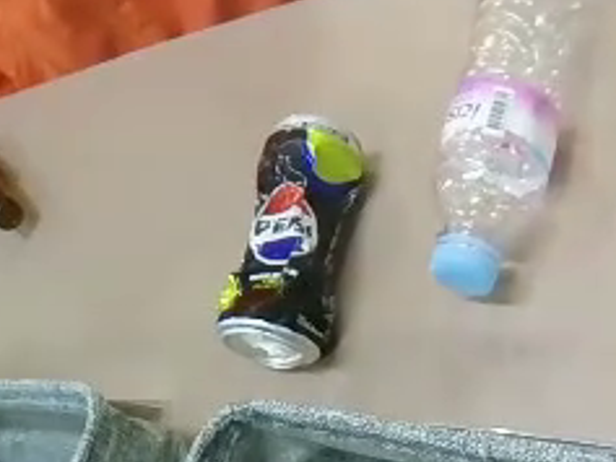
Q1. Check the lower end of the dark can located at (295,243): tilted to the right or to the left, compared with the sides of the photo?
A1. left

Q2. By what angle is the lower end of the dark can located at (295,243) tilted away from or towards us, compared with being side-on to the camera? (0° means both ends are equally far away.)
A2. towards by 24°

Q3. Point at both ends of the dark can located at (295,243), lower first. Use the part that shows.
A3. (261,365) and (326,120)

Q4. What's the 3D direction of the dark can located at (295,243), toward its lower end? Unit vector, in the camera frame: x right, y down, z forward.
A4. [-0.24, 0.88, -0.42]

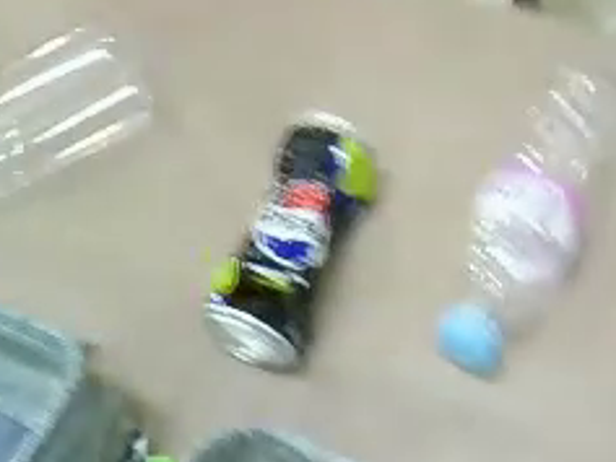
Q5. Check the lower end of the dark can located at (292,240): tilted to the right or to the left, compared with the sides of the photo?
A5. left

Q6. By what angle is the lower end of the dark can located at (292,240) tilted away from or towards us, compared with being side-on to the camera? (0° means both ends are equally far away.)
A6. towards by 26°

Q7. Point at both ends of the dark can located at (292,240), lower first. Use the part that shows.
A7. (236,357) and (344,121)

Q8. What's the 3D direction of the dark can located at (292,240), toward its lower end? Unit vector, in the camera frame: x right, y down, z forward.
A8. [-0.38, 0.81, -0.44]

